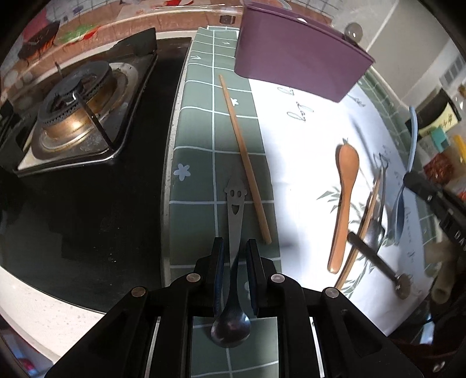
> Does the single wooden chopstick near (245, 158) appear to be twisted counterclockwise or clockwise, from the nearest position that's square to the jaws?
Counterclockwise
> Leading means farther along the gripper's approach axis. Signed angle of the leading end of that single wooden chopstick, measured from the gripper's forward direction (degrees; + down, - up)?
-57
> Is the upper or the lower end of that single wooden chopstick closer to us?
The lower end
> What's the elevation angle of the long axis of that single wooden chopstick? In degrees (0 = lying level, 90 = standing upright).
0°
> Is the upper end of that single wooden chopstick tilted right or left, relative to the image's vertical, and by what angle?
Left by 16°
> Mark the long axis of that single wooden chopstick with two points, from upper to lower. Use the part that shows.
(219, 75) and (267, 244)
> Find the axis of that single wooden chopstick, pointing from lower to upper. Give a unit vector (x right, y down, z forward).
(-0.21, -0.92, 0.33)
